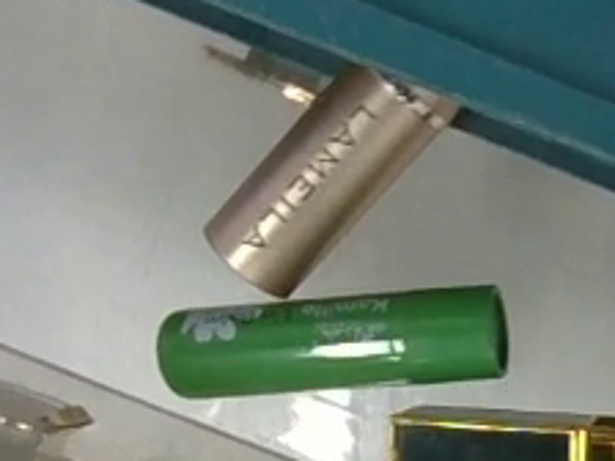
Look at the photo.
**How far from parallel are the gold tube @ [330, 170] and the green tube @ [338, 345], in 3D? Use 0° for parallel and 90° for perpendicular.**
40 deg

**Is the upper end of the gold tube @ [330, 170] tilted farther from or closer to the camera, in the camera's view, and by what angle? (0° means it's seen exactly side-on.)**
closer by 7 deg

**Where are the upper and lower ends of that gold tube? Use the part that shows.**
[426, 70] and [233, 271]

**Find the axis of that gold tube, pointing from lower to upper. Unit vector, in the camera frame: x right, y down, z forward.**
(0.67, -0.72, -0.17)

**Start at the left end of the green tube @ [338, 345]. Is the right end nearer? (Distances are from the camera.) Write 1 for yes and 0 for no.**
1

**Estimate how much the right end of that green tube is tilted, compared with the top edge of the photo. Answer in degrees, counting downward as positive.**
-5

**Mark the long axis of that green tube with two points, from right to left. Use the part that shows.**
[506, 330] and [157, 360]

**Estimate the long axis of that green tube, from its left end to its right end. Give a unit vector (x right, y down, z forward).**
(0.93, -0.12, -0.34)

